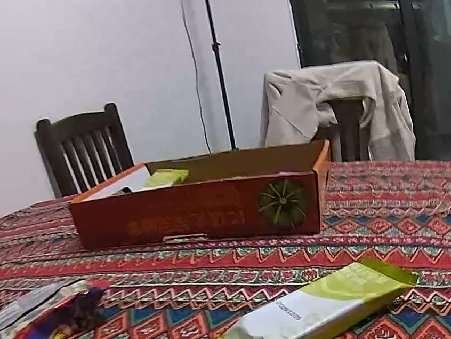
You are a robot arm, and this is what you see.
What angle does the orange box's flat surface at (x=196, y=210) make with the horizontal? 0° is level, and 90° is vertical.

87°

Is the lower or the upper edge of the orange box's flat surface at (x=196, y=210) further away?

lower

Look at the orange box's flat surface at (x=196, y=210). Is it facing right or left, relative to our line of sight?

left

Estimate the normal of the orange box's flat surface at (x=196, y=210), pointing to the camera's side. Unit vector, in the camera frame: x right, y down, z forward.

x=-0.28, y=0.28, z=-0.92

